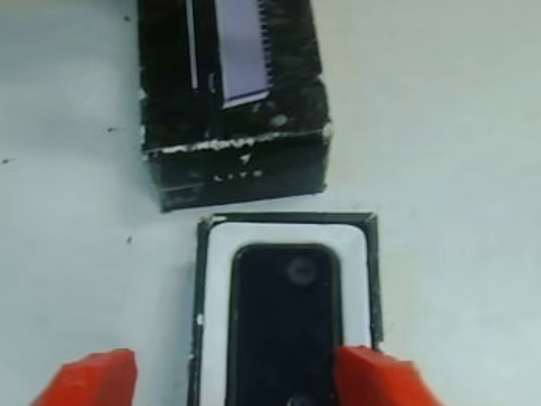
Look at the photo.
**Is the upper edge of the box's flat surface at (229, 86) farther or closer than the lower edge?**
farther

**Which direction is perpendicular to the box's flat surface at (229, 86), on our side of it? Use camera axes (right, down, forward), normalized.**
[-0.01, -0.58, -0.81]

